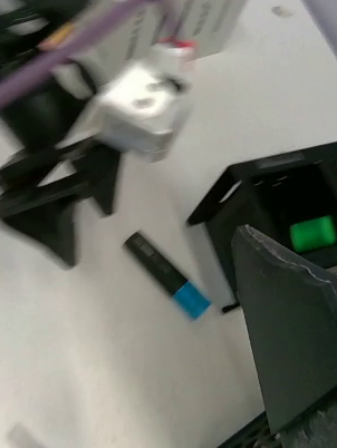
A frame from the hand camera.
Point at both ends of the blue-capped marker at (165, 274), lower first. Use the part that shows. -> (203, 312) and (130, 237)
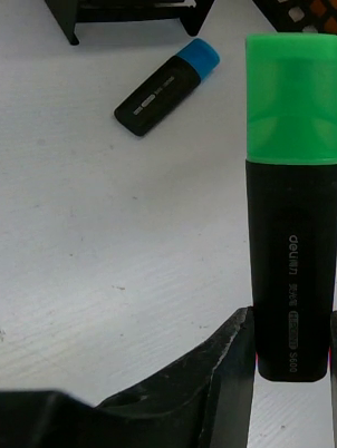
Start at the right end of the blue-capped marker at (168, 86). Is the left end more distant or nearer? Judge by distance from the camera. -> Nearer.
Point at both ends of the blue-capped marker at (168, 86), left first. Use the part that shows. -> (124, 127) and (212, 46)
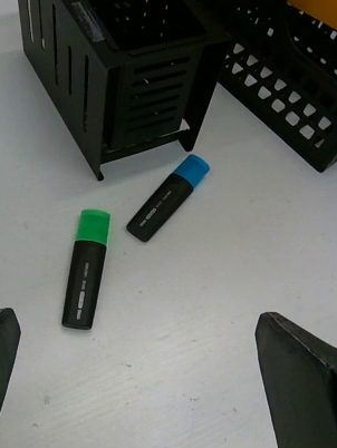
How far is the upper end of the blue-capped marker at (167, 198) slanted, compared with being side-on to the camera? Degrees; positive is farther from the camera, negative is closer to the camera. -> 31
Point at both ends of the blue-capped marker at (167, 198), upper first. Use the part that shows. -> (202, 158) and (134, 237)
